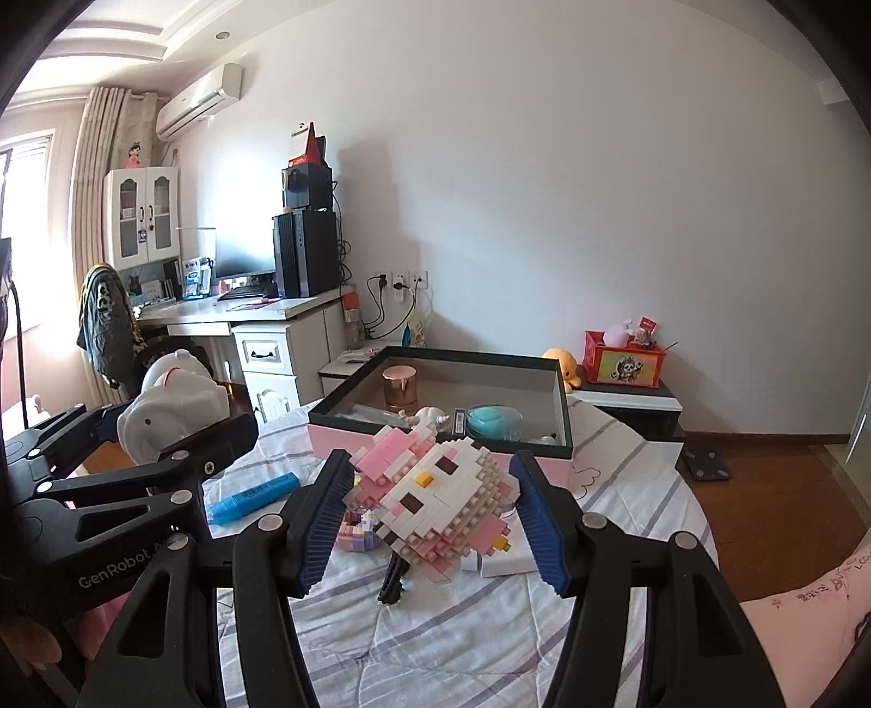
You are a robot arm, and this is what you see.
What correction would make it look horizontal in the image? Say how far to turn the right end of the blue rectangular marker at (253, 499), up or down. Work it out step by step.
Ends: right (299, 479); left (207, 519)
Result: Turn it down by 24 deg.

